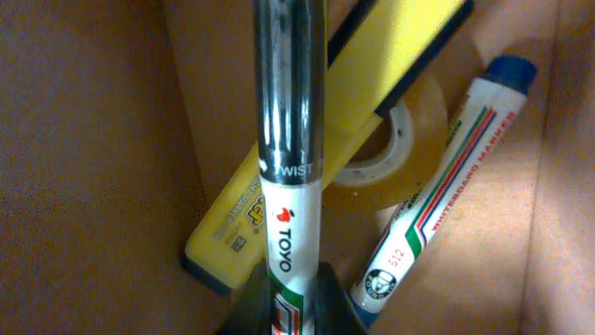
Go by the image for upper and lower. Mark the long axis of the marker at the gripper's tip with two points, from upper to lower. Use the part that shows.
(x=289, y=0) and (x=292, y=334)
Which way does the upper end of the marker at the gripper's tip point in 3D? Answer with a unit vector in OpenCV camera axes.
[0.00, -0.93, -0.36]
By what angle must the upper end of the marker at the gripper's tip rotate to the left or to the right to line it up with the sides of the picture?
turn it to the right by 1°
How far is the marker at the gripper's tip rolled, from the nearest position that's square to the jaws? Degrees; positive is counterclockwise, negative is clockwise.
0
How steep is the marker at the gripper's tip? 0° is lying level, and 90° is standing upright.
3°
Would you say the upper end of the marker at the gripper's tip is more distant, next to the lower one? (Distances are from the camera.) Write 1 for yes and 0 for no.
0
